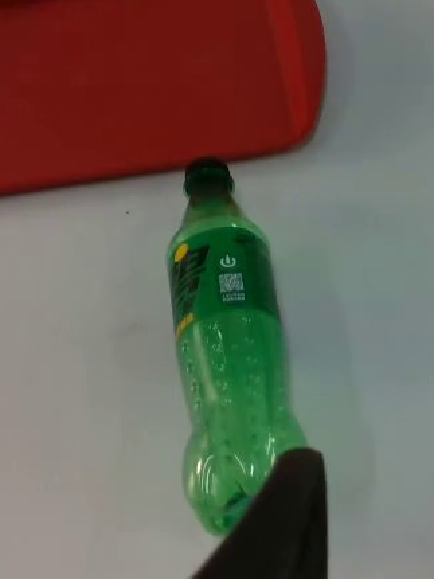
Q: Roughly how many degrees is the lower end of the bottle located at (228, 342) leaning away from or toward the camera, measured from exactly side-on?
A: 34 degrees toward the camera
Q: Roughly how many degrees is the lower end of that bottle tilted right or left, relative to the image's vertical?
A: 5 degrees right
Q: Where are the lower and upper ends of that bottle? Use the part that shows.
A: (245, 531) and (211, 158)
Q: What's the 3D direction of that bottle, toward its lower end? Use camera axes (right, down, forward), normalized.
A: (0.07, 0.80, -0.59)
